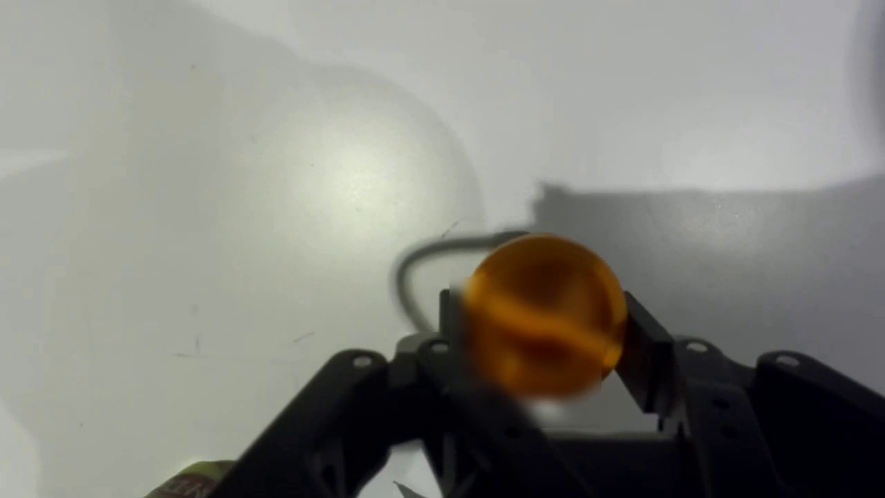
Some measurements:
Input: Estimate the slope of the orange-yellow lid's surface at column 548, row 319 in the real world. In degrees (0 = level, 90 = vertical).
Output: 16°
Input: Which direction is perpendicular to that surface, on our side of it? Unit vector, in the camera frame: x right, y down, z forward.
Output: x=0.03, y=-0.16, z=-0.99
